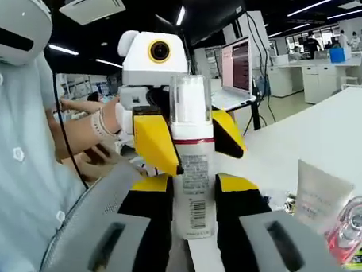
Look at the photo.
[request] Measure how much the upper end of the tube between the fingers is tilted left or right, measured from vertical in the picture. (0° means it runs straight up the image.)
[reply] Left by 3°.
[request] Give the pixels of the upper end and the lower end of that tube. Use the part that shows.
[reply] (190, 74) and (198, 238)
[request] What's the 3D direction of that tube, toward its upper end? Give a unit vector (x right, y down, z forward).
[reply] x=-0.04, y=-1.00, z=-0.04
